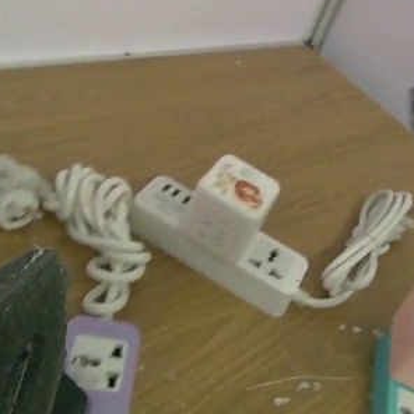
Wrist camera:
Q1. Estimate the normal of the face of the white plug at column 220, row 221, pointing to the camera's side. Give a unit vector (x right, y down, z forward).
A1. (-0.45, 0.55, -0.70)

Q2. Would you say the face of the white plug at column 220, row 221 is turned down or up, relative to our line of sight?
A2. Down.

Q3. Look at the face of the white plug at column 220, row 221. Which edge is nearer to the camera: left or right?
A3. The right edge.

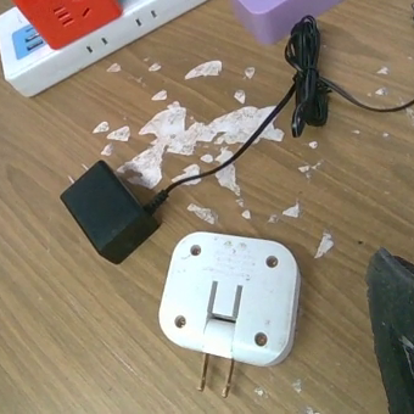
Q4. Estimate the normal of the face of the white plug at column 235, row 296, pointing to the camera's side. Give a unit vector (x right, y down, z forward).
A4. (-0.27, -0.35, -0.90)

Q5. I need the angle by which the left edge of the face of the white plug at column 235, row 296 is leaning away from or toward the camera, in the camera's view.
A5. 13 degrees away from the camera.

